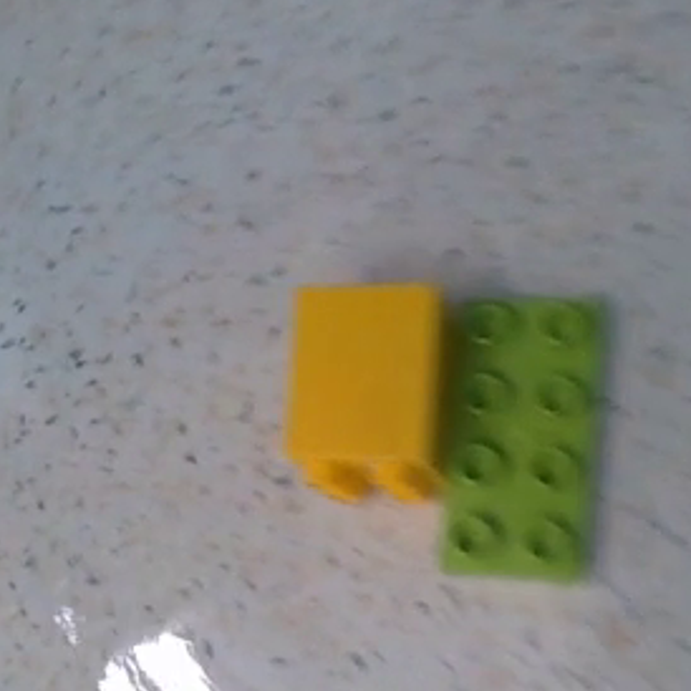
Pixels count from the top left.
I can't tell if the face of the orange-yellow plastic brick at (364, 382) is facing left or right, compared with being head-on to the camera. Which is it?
Left.
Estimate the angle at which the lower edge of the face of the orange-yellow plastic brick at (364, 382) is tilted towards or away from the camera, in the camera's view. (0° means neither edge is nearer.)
Towards by 16°.
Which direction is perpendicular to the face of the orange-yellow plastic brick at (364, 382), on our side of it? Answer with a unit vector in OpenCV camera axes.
(-0.27, -0.30, -0.92)
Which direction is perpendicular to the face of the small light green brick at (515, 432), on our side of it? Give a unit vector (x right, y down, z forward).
(-0.18, -0.29, -0.94)
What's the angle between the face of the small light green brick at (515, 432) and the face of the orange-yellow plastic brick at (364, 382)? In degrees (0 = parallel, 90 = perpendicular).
5°.
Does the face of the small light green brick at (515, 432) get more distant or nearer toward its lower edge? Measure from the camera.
Nearer.
